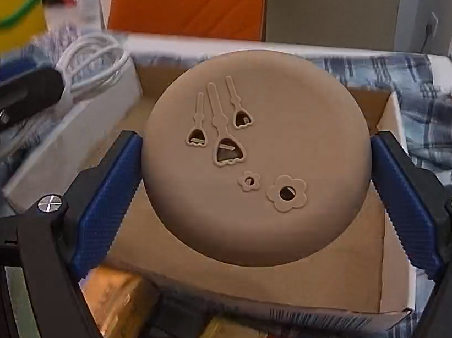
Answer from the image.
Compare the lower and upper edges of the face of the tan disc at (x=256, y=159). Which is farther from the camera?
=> The upper edge.
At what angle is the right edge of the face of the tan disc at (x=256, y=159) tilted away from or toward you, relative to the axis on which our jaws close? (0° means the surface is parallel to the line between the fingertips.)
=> Toward me by 3°.
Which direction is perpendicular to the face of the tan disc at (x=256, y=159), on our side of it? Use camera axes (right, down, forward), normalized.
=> x=-0.13, y=-0.25, z=-0.96
